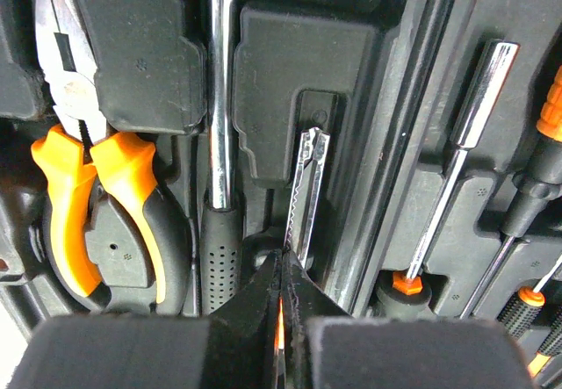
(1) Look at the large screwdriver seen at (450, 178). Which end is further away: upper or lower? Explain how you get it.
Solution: Ends: lower (405, 294); upper (502, 41)
Axis, upper to lower (right, down, forward): [-0.08, 0.87, 0.49]
Result: Lower.
